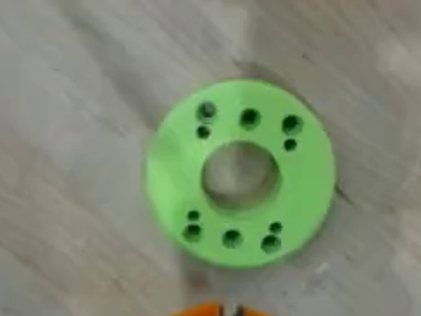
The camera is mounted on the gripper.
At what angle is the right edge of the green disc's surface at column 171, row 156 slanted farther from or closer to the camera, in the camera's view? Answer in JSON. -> {"direction": "closer", "degrees": 4}
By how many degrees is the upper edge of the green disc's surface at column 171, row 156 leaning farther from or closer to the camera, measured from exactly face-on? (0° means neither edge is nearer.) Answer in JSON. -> {"direction": "closer", "degrees": 13}
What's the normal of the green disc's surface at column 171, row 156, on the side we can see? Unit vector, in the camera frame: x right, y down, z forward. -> (-0.01, 0.22, -0.97)
